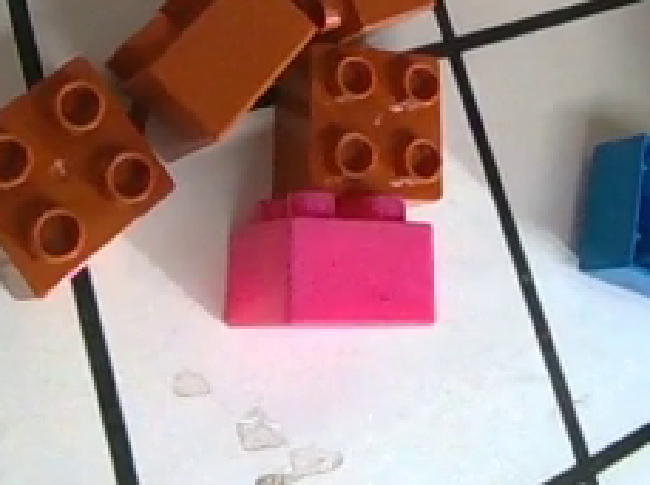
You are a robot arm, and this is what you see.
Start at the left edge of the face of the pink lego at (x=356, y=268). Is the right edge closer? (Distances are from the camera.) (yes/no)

no

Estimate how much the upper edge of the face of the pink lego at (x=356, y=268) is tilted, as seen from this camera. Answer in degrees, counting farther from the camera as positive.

3

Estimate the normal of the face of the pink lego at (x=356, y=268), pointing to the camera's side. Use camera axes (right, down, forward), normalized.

[0.42, -0.06, -0.91]

